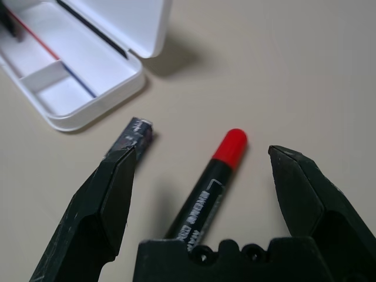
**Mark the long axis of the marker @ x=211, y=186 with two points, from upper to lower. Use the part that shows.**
x=241, y=130 and x=179, y=247

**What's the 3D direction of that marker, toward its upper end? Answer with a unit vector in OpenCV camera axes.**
[0.48, -0.73, 0.48]

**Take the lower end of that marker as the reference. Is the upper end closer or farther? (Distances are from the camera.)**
Farther.

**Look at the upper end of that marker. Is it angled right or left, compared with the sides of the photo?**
Right.

